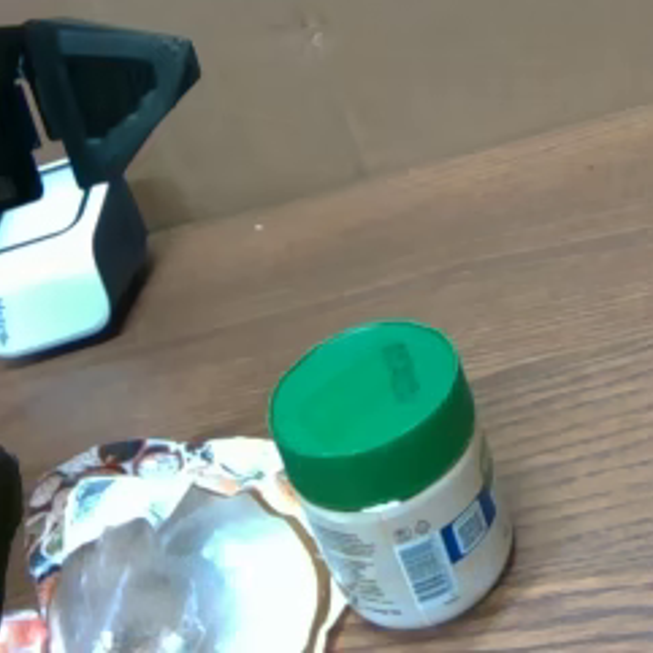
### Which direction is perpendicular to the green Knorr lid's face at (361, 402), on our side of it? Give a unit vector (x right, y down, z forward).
x=-0.35, y=-0.75, z=-0.56

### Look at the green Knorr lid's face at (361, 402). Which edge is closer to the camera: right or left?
right

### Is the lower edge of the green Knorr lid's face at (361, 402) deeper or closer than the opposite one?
closer

